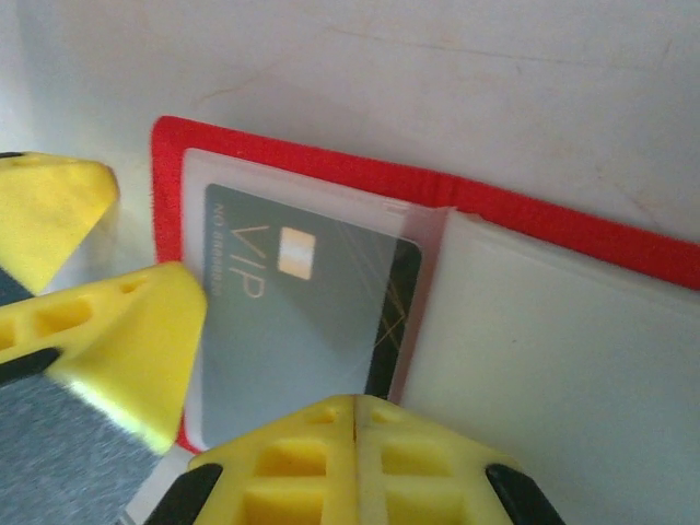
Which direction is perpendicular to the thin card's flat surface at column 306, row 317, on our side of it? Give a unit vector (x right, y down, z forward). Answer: (-0.43, 0.31, -0.85)
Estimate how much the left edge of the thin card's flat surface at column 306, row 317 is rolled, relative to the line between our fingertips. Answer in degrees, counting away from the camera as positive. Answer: 25
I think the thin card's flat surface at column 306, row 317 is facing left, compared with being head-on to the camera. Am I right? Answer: yes
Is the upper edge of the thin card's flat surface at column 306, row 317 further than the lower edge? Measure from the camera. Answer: no
